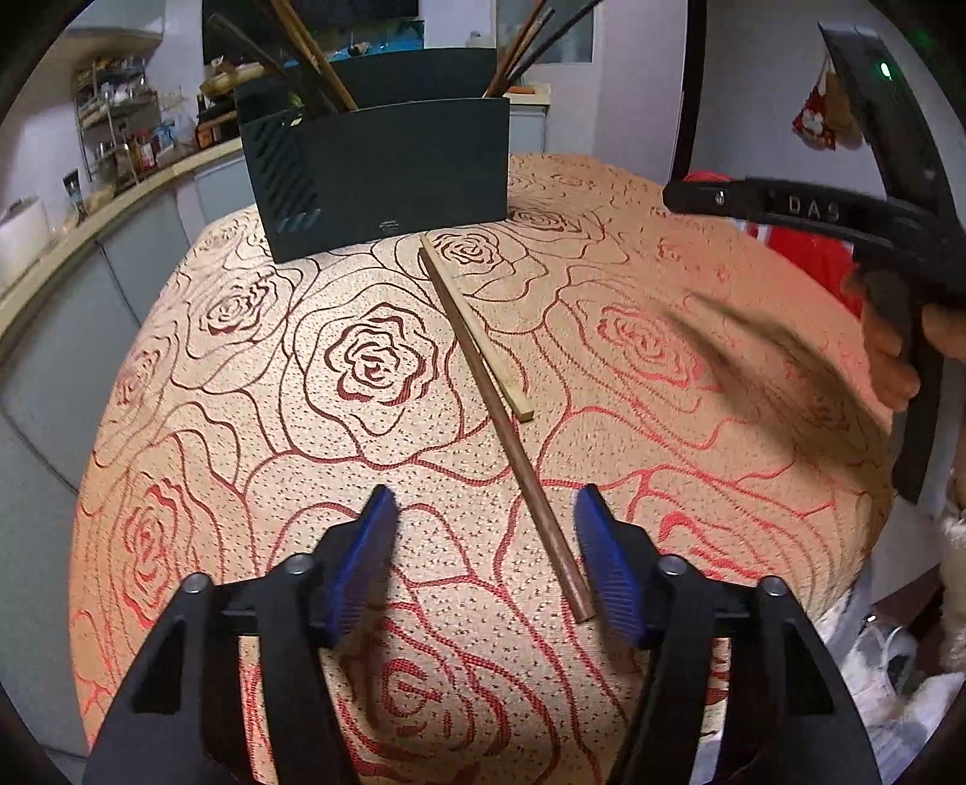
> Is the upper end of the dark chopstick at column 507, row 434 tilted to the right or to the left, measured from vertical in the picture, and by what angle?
left by 24°
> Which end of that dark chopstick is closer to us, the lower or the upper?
lower
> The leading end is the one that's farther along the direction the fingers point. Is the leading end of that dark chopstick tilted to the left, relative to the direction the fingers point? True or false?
true
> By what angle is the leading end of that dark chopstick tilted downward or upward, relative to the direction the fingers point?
up by 32°
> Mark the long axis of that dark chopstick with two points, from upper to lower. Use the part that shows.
column 423, row 247 and column 588, row 619
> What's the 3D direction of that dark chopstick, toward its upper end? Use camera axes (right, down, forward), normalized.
x=-0.30, y=-0.69, z=0.66
